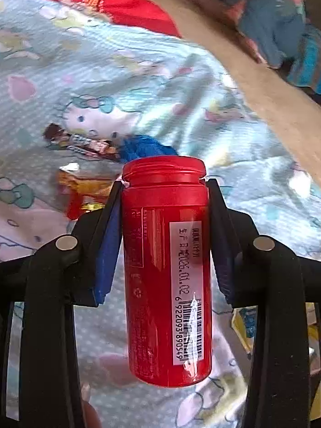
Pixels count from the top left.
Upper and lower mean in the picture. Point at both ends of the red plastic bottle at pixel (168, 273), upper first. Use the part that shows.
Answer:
(163, 155) and (172, 387)
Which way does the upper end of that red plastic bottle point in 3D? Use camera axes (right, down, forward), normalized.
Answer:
[-0.03, -1.00, 0.01]
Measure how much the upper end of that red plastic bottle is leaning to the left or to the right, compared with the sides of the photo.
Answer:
Left by 2°.
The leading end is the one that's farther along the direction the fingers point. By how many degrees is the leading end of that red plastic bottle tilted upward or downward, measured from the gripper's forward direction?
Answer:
Up by 56°.
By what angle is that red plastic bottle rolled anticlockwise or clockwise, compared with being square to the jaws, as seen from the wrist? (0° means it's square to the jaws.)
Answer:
Anticlockwise by 3°.
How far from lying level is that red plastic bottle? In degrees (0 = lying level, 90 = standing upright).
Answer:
28°.
